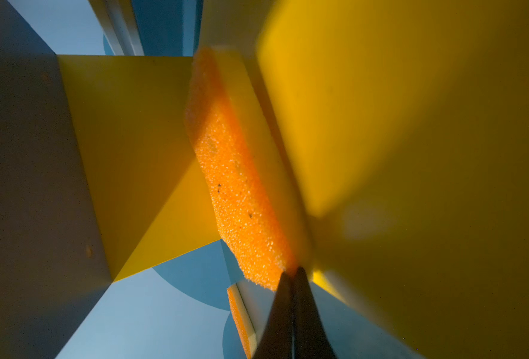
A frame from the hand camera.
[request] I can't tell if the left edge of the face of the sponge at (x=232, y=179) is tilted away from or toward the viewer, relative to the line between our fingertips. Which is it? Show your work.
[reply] Normal (right, down, forward): x=-0.83, y=0.33, z=-0.45
Line between the fingertips: x=0.99, y=0.00, z=-0.11
Result: away
